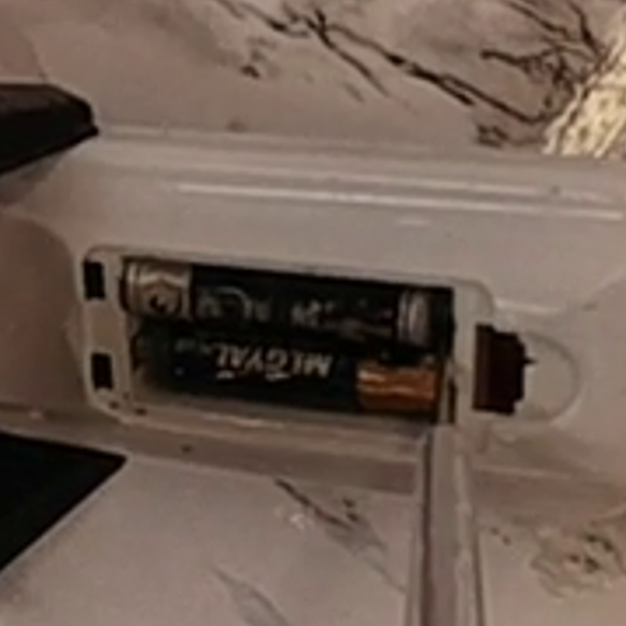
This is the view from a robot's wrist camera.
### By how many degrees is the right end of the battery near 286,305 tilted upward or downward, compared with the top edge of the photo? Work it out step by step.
Ends: right 453,324; left 119,285
Result: Down by 7 degrees.

